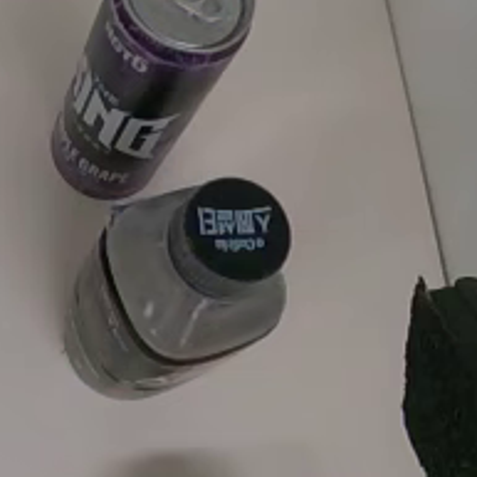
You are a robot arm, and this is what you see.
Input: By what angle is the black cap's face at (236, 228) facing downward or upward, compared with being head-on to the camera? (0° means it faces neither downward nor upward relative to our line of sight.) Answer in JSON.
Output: {"direction": "up", "degrees": 21}
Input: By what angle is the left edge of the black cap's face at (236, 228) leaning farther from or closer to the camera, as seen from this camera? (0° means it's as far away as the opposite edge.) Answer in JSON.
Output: {"direction": "closer", "degrees": 21}
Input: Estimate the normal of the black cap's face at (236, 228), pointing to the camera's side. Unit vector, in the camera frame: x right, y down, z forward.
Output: x=0.33, y=-0.32, z=-0.89
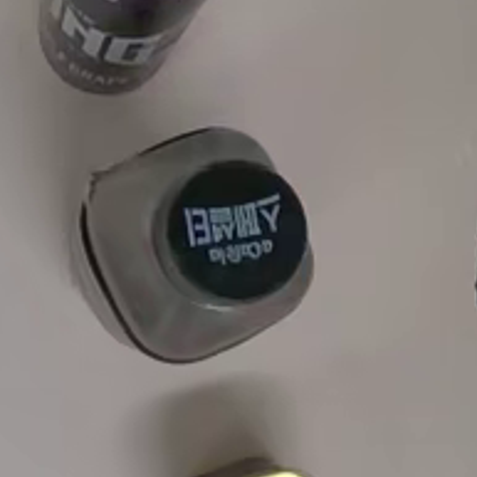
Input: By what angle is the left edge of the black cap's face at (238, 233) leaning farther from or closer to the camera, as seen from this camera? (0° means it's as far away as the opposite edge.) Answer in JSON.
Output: {"direction": "closer", "degrees": 14}
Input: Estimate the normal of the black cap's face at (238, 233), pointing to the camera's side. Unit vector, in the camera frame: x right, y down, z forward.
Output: x=0.25, y=-0.07, z=-0.97
